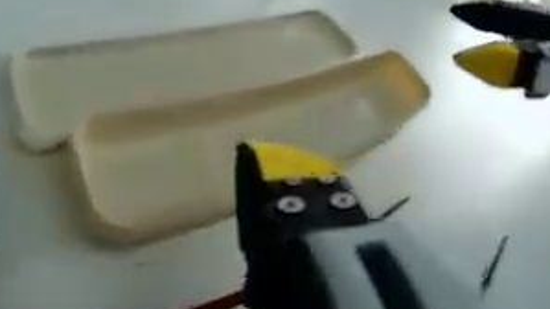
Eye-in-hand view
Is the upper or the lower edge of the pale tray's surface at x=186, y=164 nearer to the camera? The lower edge
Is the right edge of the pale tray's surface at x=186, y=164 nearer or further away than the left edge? Further away
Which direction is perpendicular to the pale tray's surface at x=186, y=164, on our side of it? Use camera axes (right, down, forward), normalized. [0.43, -0.52, -0.74]
